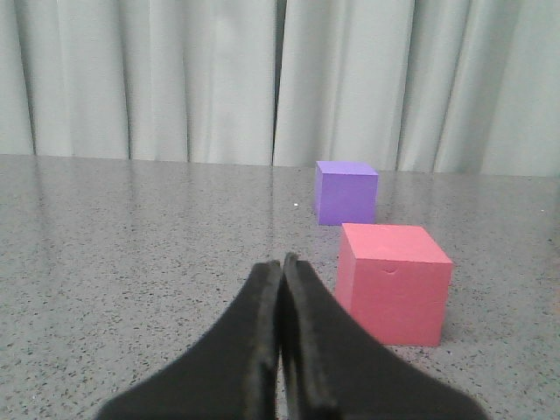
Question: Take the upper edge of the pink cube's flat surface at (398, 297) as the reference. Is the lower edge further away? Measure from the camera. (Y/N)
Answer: Y

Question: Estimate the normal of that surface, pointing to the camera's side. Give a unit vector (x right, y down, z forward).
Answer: [-0.01, 0.35, -0.94]

